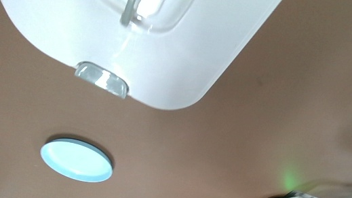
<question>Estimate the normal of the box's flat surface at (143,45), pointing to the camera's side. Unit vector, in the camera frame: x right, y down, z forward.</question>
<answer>x=-0.14, y=0.62, z=-0.77</answer>
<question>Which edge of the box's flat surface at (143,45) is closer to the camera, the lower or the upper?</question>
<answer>upper</answer>
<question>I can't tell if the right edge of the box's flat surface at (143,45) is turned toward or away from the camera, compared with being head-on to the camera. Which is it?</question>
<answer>toward</answer>
